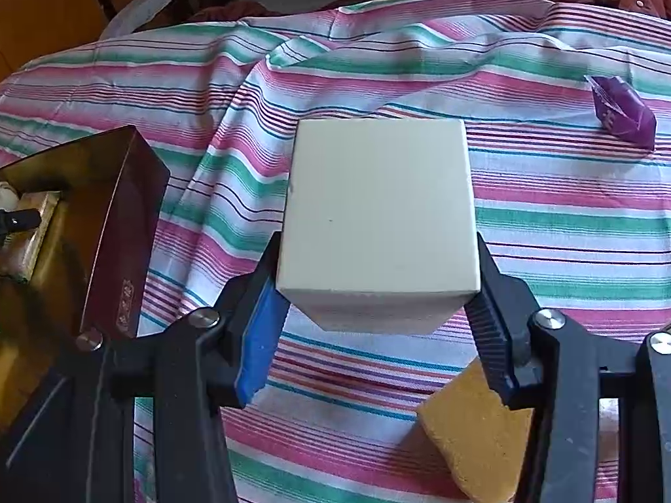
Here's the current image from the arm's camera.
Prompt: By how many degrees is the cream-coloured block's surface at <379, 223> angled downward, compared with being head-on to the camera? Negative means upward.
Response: -23

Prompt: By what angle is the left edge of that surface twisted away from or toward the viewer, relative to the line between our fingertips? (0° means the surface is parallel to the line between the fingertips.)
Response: Away by 3 deg

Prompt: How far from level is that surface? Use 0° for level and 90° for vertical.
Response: 10 deg

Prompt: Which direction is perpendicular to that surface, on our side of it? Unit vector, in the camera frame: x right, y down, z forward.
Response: (-0.14, -0.33, -0.93)

